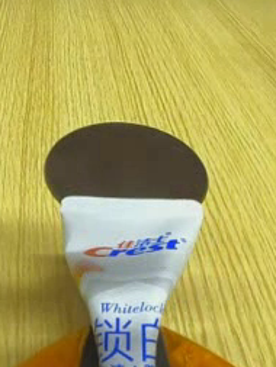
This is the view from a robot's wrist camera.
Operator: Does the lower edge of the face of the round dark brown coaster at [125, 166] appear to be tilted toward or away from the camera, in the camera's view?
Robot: toward the camera
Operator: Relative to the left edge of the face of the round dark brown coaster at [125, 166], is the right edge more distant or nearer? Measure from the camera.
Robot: more distant
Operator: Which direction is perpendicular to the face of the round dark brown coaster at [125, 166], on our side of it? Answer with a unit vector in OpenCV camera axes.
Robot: x=0.14, y=-0.70, z=-0.69
